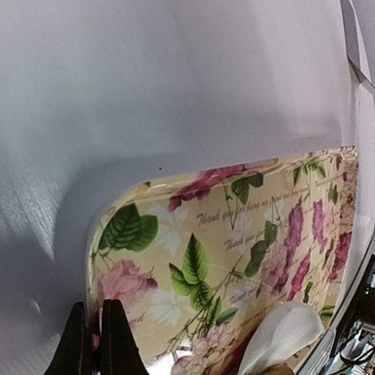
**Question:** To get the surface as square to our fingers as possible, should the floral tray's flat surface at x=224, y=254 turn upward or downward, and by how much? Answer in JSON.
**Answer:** {"turn": "down", "degrees": 21}

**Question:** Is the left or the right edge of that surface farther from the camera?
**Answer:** The right edge.

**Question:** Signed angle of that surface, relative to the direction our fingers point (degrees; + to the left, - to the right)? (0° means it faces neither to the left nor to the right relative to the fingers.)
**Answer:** -28

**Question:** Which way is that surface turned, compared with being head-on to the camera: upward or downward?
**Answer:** Down.

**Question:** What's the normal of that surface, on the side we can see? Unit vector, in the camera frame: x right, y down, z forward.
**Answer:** (0.69, 0.12, -0.71)

